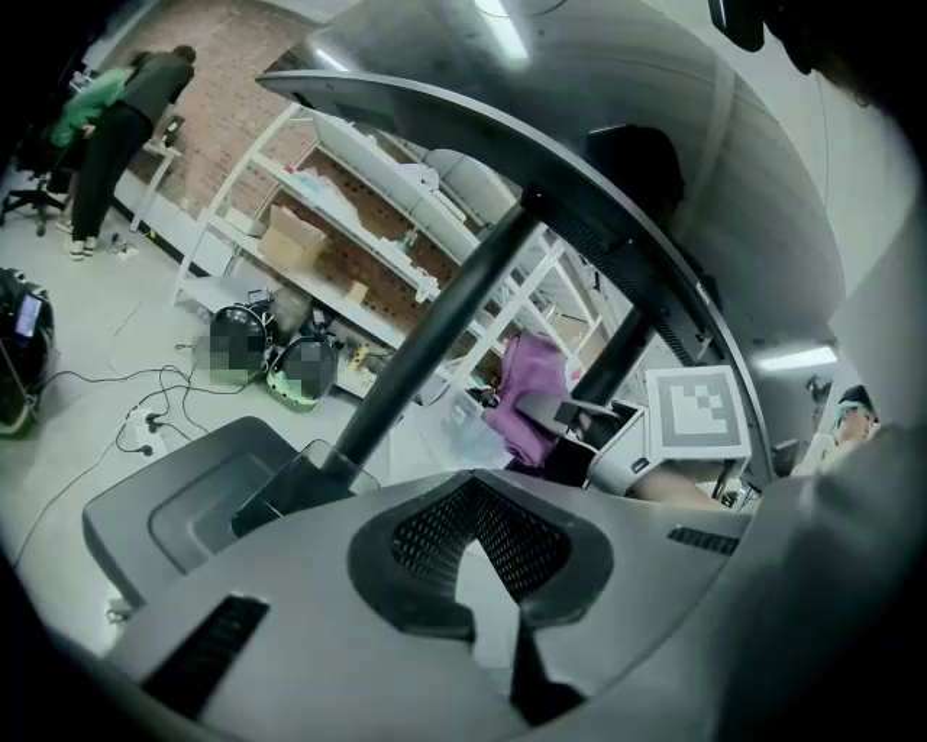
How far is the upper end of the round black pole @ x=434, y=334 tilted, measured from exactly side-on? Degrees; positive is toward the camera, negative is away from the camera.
5

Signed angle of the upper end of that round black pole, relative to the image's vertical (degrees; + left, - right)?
-37

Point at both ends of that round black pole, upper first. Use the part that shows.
x=530, y=213 and x=348, y=459

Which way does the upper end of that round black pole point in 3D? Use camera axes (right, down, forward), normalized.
x=0.60, y=-0.79, z=-0.11

